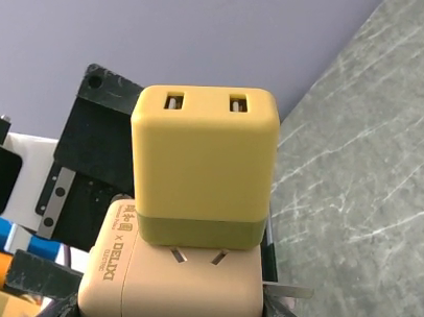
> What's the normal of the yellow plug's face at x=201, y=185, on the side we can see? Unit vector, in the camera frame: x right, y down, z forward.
(-0.02, 0.50, -0.87)
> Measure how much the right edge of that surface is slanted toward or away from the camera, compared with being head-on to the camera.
3 degrees toward
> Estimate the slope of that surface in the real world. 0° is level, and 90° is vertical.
86 degrees
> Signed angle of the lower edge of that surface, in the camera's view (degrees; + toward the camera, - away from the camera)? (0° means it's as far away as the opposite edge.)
-33
